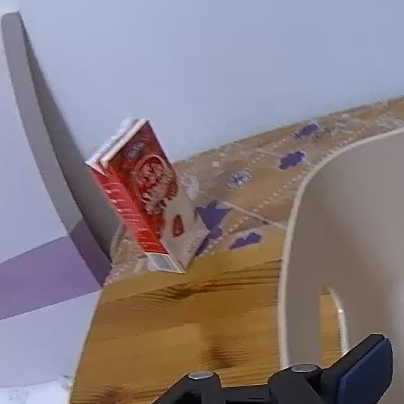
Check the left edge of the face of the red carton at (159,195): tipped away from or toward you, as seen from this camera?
Toward.
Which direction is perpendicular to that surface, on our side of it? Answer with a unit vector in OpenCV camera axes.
(0.72, 0.00, -0.70)
